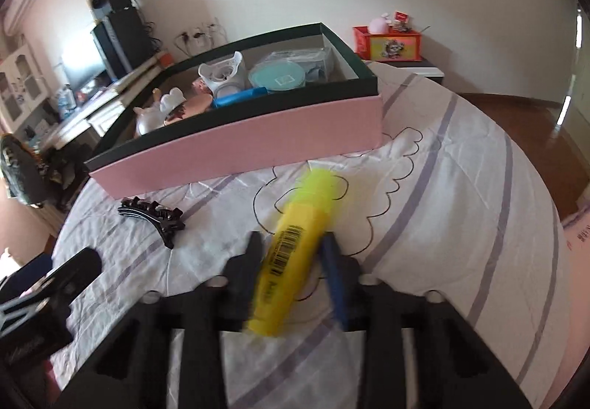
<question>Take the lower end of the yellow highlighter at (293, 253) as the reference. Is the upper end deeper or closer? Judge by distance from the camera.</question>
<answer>Deeper</answer>
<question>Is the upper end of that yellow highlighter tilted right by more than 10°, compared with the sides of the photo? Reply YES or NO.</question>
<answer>YES</answer>
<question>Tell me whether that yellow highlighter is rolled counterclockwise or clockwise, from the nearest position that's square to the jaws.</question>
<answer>Clockwise</answer>
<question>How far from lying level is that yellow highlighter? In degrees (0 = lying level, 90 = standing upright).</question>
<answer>8°</answer>
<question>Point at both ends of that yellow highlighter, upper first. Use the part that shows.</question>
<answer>(325, 169) and (257, 334)</answer>
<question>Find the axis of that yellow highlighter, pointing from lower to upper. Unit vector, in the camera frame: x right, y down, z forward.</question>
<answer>[0.37, -0.86, 0.35]</answer>
